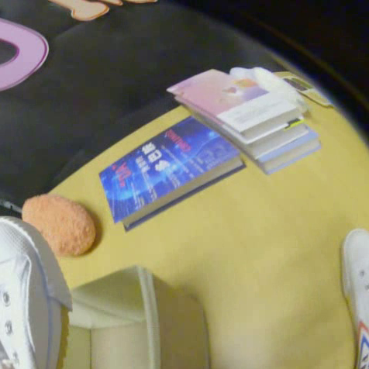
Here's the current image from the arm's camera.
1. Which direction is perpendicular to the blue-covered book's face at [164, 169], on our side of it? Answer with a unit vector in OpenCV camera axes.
(-0.41, -0.59, -0.70)
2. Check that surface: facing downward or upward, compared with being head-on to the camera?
up
